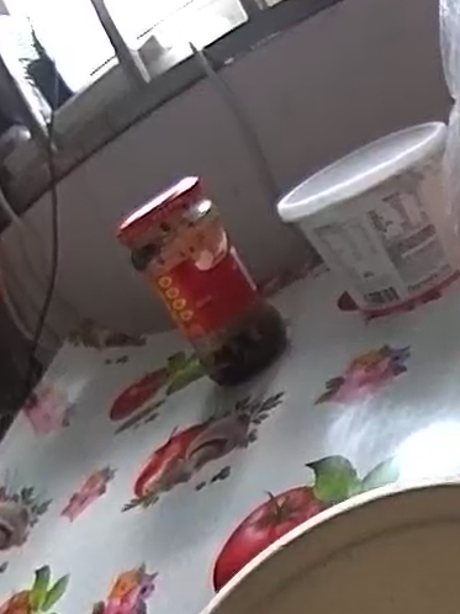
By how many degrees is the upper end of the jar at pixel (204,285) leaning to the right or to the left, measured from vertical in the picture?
to the left by 34 deg
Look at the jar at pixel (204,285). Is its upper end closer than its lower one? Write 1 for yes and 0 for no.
1
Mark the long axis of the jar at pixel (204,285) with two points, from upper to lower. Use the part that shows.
(148,200) and (263,369)
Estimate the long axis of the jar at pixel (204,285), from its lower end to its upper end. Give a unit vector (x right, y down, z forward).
x=-0.57, y=-0.78, z=-0.24
